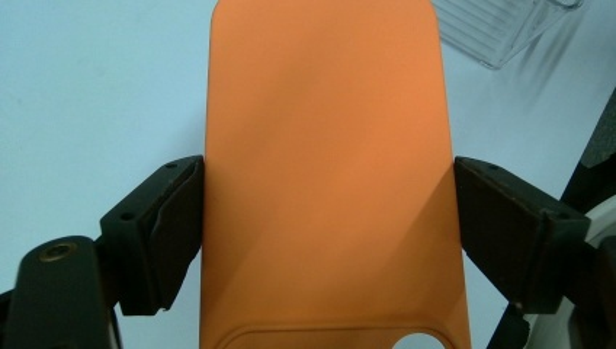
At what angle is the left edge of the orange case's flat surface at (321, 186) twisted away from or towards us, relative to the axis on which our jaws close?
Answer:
towards by 1 deg
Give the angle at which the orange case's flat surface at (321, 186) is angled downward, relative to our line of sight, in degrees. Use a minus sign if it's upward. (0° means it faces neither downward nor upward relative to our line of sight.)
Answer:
-8
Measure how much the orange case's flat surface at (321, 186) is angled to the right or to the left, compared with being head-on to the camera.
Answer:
right by 3 deg
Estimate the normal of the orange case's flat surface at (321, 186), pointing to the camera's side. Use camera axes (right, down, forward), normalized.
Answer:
(0.01, -0.18, -0.98)
